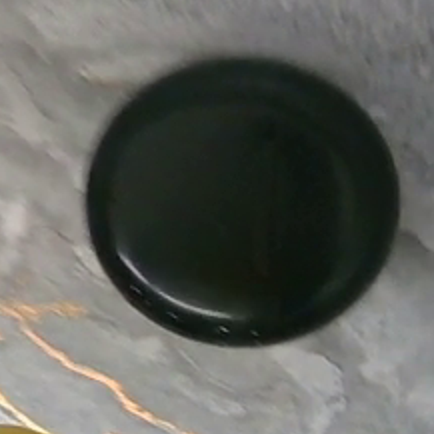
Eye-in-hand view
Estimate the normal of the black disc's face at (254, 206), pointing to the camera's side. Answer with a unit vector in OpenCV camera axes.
x=-0.09, y=0.11, z=-0.99
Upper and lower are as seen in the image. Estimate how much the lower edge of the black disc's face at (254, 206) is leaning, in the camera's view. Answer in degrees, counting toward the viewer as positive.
-6
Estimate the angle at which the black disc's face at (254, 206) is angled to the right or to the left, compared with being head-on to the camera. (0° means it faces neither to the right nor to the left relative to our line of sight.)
3° to the left.
